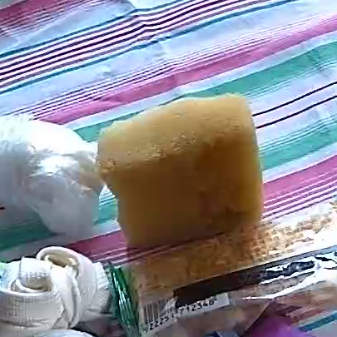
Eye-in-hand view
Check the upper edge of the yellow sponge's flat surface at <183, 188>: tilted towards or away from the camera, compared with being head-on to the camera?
Towards.
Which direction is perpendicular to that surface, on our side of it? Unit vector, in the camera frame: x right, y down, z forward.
[0.13, 0.74, -0.66]
